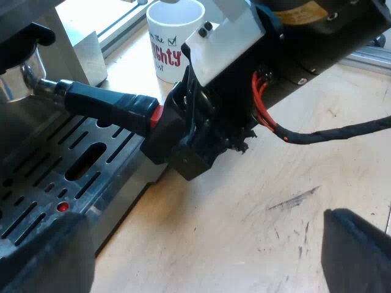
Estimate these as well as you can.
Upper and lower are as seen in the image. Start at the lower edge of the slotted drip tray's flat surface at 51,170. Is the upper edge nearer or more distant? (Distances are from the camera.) more distant
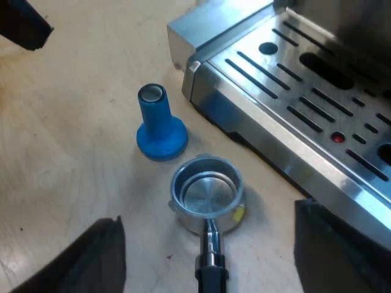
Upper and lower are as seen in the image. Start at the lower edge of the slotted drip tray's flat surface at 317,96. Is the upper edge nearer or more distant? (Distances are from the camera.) more distant
